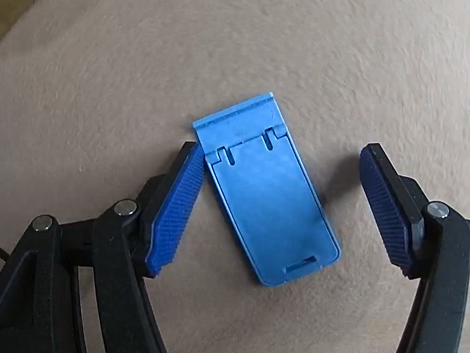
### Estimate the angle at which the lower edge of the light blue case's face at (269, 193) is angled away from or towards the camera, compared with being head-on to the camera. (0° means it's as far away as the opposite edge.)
away from the camera by 7°

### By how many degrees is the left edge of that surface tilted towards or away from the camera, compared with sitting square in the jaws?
towards the camera by 2°

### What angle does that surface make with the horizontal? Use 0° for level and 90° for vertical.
0°

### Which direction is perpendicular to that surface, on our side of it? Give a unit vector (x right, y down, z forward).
x=-0.11, y=0.06, z=-0.99

